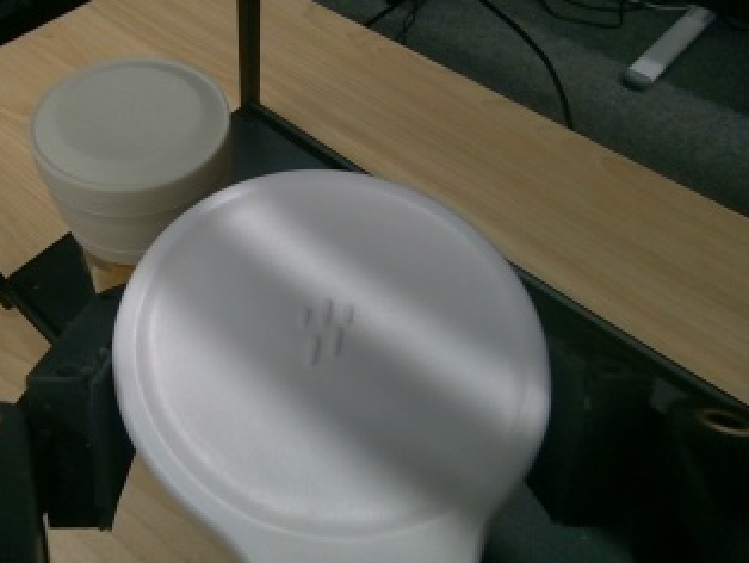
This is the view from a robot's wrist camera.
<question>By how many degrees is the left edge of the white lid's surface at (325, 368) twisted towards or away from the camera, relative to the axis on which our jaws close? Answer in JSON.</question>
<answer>{"direction": "away", "degrees": 1}</answer>
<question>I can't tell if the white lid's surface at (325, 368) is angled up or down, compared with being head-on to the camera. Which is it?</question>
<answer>up</answer>
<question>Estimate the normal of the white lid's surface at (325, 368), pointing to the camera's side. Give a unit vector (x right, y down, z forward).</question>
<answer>x=0.17, y=-0.49, z=-0.85</answer>
